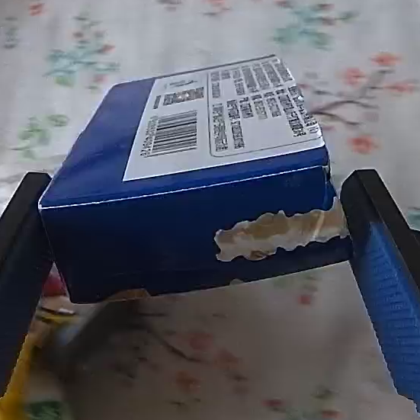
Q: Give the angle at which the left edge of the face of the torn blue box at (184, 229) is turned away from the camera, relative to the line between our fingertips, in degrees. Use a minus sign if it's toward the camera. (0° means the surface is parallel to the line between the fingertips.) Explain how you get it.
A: Normal (right, down, forward): [0.00, 0.53, -0.85]
Line between the fingertips: [1.00, 0.00, 0.03]
Result: 1
